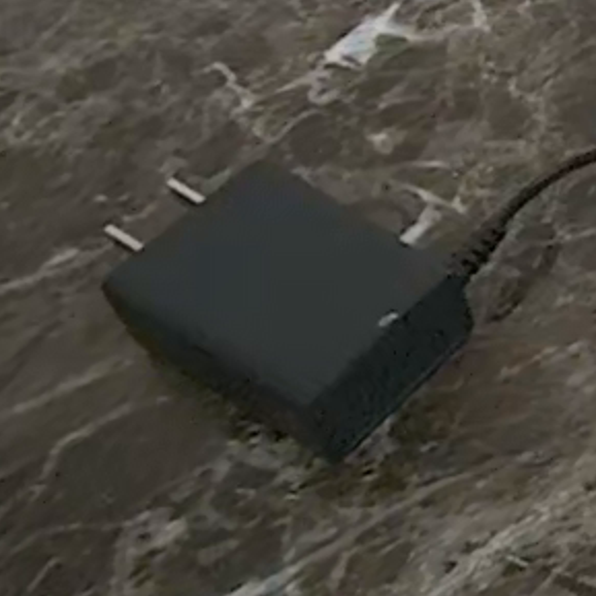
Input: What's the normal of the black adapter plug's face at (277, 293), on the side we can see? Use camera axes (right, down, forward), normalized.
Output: (-0.26, -0.50, -0.83)
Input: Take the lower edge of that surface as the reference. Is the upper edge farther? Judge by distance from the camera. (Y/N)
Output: Y
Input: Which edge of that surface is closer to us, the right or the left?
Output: right
